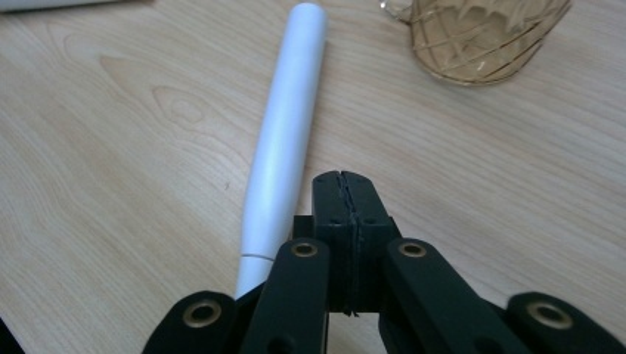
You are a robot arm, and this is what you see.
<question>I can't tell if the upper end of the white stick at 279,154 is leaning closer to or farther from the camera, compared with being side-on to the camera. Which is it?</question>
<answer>Farther from the camera</answer>
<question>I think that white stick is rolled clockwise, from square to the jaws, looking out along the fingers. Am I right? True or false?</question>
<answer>True</answer>
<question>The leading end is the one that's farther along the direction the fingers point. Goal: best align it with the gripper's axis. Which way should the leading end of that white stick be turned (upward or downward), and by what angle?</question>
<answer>Turn it 53 degrees downward</answer>
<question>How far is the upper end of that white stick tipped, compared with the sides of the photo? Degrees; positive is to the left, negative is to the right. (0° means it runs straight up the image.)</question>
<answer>-12</answer>
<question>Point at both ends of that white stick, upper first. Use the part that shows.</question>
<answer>311,3 and 248,299</answer>
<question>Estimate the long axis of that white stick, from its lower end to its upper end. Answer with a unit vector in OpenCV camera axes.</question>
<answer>(0.16, -0.93, 0.33)</answer>
